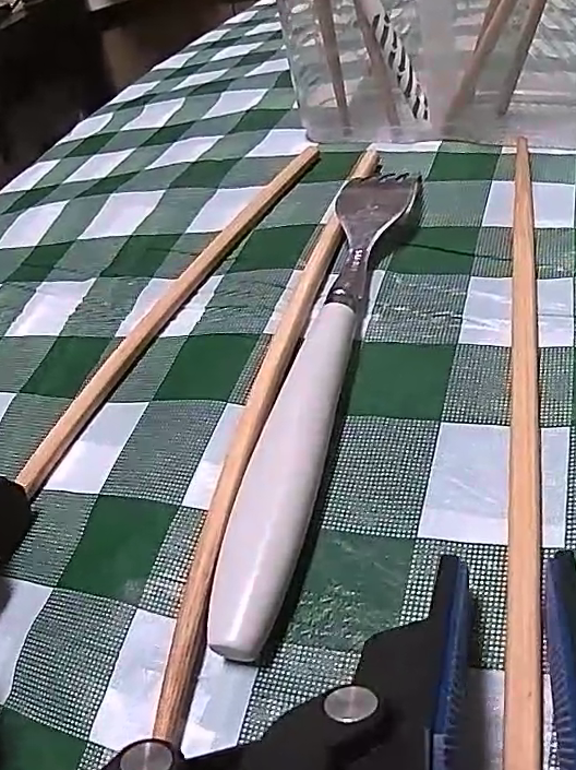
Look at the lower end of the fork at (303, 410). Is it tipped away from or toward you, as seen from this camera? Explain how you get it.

Ends: lower (231, 659); upper (394, 167)
Axis, upper to lower (right, down, forward): (-0.27, 0.71, -0.65)
Result: toward

